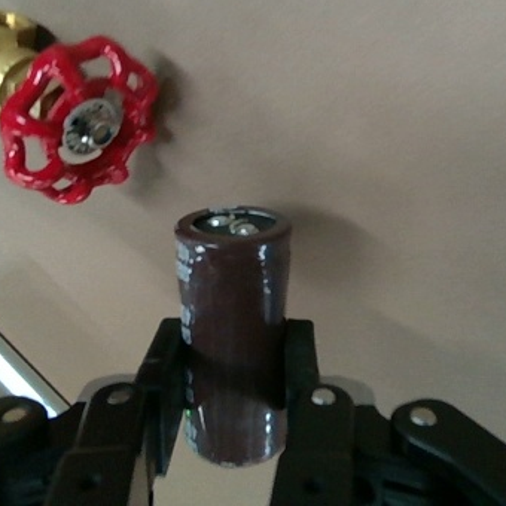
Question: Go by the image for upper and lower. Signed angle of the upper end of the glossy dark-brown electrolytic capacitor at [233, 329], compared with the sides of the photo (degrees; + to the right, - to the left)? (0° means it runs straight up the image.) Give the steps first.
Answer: Ends: upper [226, 208]; lower [241, 465]
Result: -3

